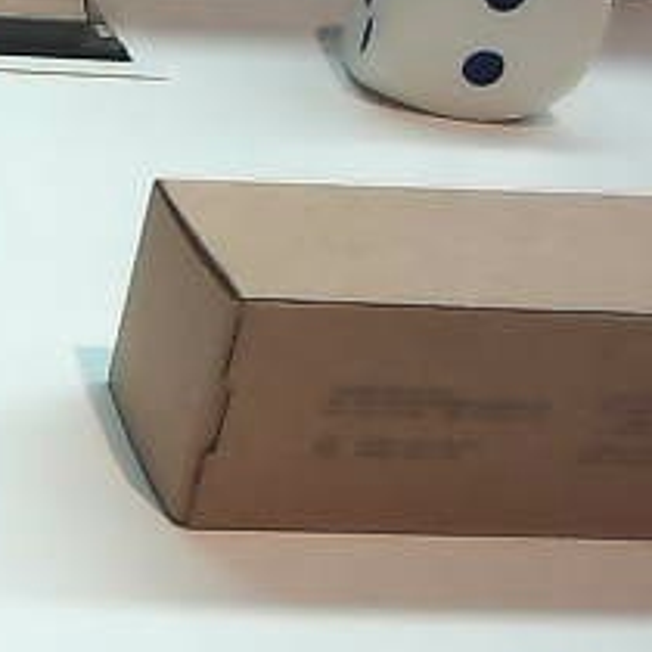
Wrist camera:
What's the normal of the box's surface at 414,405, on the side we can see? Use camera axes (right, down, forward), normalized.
[0.38, 0.51, -0.77]

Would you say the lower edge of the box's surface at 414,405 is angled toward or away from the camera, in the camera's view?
Away.

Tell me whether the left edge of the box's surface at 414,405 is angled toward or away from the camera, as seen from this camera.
Toward.

